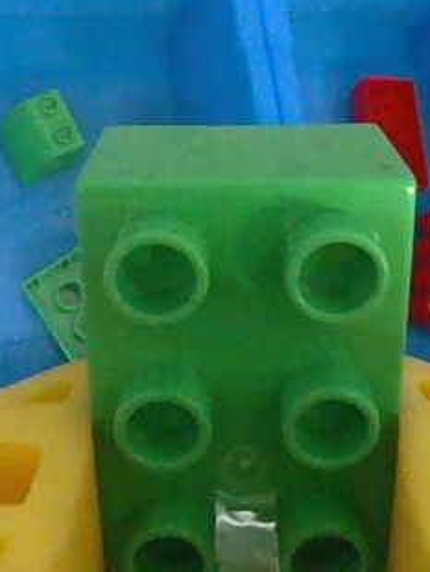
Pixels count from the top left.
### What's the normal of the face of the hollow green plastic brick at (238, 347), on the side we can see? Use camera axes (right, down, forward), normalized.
x=0.01, y=0.41, z=-0.91

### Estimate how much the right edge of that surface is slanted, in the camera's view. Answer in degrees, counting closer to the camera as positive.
-2

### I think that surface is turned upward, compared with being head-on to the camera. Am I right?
No

